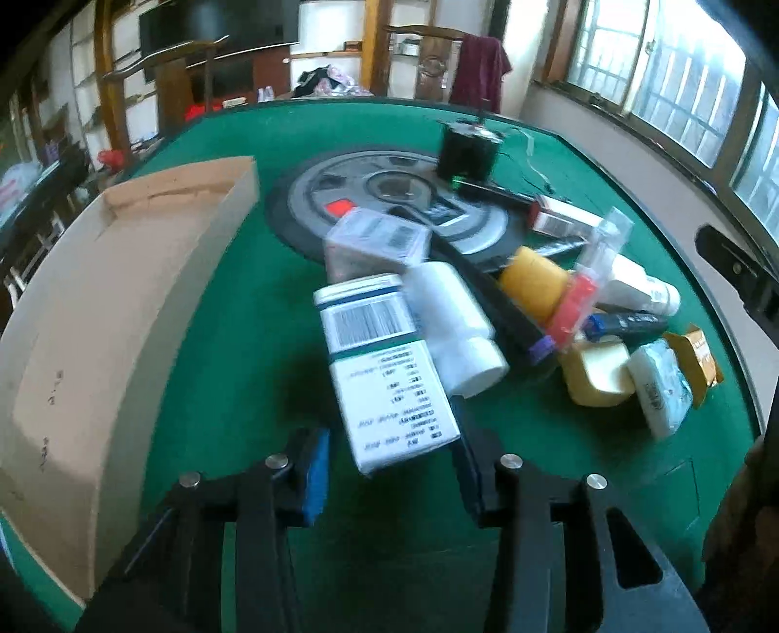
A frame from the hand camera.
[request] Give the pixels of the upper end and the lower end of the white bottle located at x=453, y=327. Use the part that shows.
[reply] x=422, y=262 and x=481, y=392
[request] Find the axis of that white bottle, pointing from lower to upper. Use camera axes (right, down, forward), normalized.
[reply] [-0.26, -0.78, 0.57]
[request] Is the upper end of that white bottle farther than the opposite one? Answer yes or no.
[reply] yes
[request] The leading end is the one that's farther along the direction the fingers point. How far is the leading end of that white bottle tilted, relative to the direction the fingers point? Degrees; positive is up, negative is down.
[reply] 41
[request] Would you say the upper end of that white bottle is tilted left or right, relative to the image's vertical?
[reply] left
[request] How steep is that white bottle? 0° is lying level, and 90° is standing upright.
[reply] 1 degree
